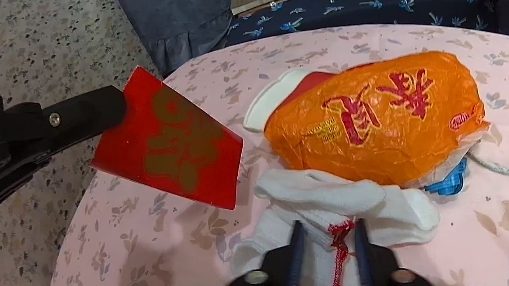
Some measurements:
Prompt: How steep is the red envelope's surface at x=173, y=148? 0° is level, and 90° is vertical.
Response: 77°

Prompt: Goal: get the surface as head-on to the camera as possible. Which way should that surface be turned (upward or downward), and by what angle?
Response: turn it down by 7°

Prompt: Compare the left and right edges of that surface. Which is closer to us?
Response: left

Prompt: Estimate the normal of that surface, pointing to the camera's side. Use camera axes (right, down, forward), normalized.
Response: (0.72, -0.11, -0.68)

